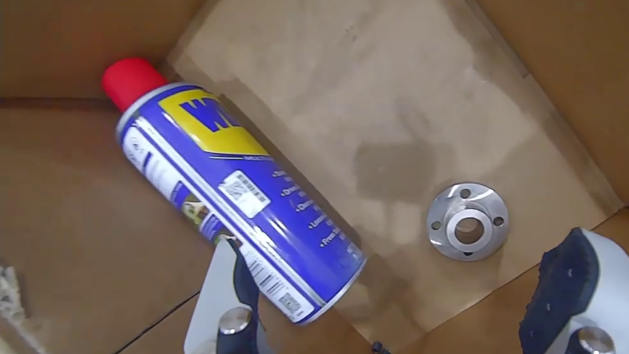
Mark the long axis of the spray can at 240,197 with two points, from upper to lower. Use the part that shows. 113,64 and 340,297
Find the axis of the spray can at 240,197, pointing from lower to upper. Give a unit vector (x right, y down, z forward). (-0.67, -0.73, 0.16)
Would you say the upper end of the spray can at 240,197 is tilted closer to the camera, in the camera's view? no
